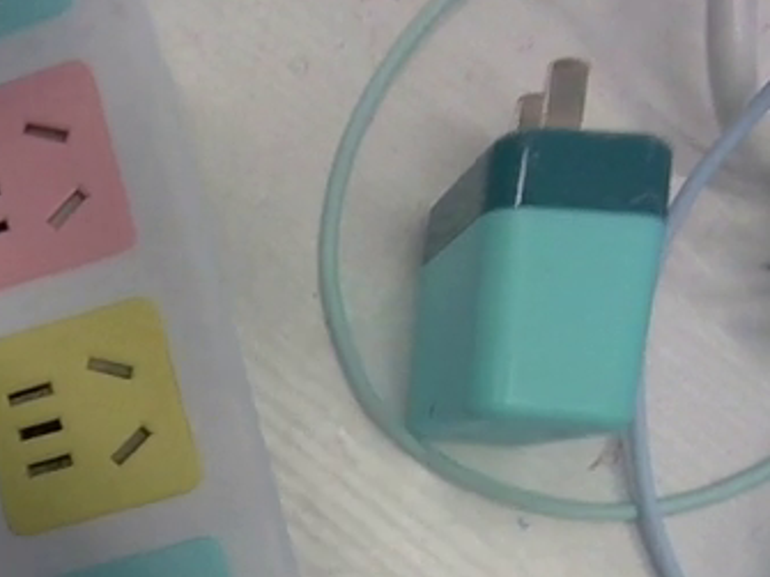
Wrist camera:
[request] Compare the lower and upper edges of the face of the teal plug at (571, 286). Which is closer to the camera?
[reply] the lower edge
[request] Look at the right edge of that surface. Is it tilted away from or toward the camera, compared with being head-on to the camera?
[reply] away
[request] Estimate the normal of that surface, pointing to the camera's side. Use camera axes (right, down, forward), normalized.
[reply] x=0.21, y=-0.19, z=-0.96
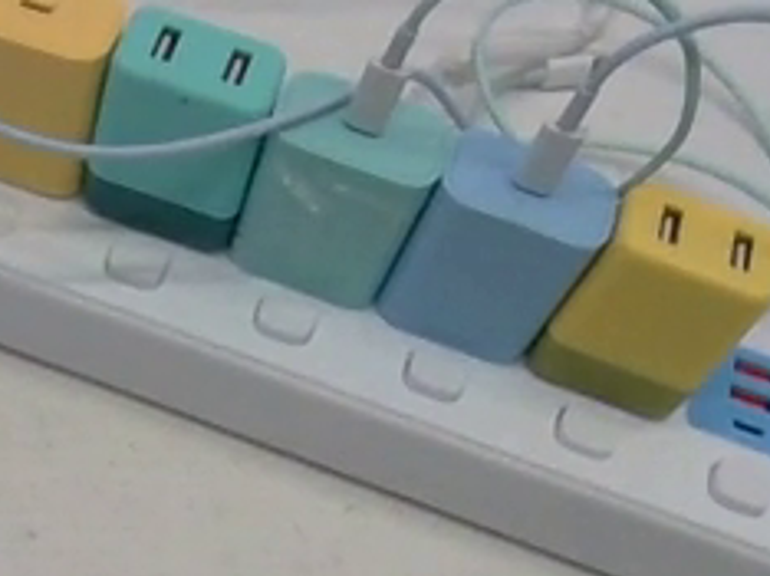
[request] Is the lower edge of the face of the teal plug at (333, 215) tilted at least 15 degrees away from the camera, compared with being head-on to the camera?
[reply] yes
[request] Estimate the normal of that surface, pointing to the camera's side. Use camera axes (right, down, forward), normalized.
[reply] x=-0.17, y=0.64, z=-0.75
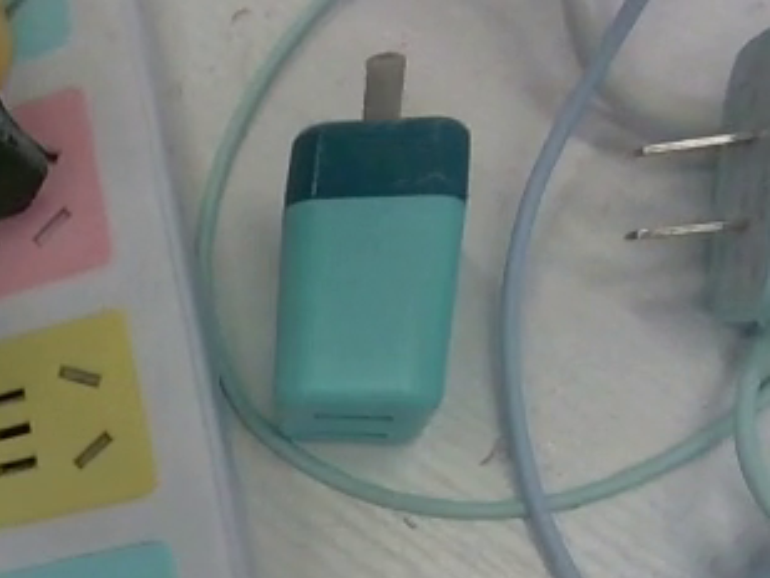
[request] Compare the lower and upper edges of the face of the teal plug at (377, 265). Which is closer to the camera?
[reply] the lower edge
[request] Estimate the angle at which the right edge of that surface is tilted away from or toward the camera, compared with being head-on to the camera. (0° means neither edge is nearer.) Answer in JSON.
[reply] {"direction": "away", "degrees": 2}
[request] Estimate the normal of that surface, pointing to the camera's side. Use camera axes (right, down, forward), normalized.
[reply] x=0.04, y=-0.26, z=-0.97
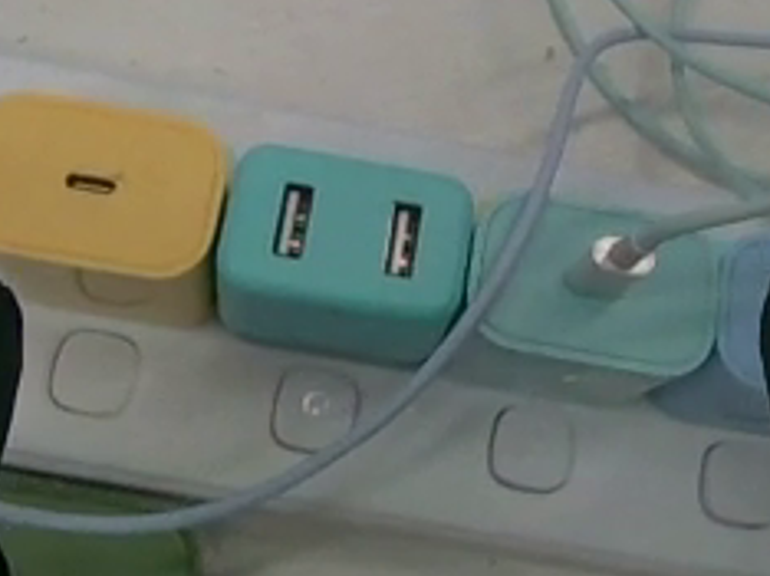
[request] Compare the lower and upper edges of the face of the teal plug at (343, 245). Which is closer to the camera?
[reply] the lower edge
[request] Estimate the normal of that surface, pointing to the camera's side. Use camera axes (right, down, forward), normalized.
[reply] x=0.02, y=-0.23, z=-0.97
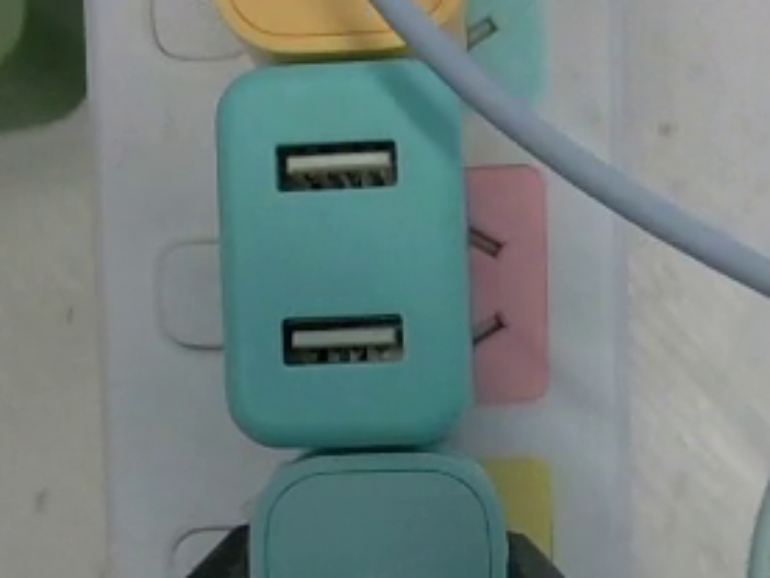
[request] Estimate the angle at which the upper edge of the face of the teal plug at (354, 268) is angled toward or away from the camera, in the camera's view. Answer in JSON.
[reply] {"direction": "away", "degrees": 6}
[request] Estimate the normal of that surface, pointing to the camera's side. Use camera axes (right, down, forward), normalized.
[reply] x=0.03, y=-0.09, z=-1.00
